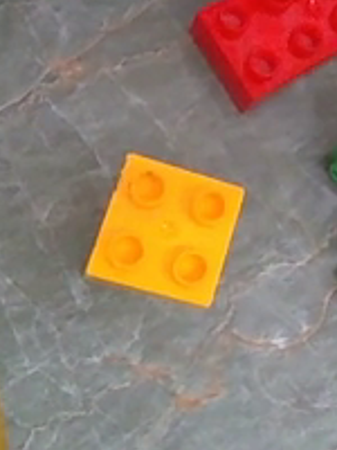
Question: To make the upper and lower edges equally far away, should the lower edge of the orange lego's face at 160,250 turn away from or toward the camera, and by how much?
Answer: turn it away from the camera by 2 deg

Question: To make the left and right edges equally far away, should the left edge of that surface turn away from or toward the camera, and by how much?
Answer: turn it away from the camera by 7 deg

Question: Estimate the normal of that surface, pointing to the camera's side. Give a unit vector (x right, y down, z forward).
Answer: x=0.12, y=-0.06, z=-0.99

